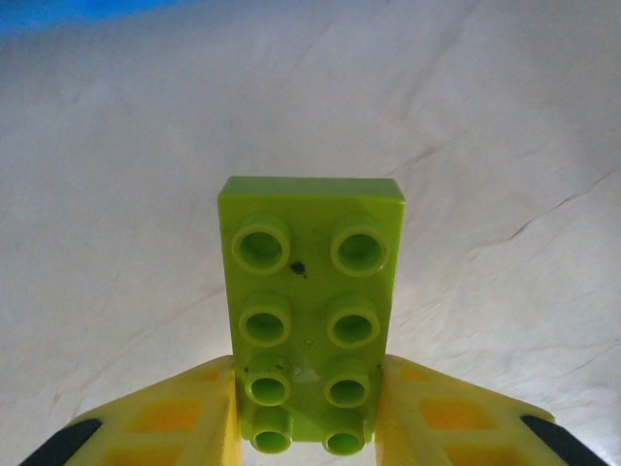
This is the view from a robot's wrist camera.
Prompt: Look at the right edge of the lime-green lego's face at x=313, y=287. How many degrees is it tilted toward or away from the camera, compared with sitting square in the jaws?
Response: 0°.

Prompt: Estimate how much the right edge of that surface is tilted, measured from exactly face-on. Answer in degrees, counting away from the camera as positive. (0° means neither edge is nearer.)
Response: 1

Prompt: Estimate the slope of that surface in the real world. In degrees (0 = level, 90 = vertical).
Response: 11°.

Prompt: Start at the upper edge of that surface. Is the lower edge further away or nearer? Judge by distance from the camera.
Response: Further away.

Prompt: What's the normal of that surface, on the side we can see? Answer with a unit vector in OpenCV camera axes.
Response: x=0.01, y=0.37, z=-0.93

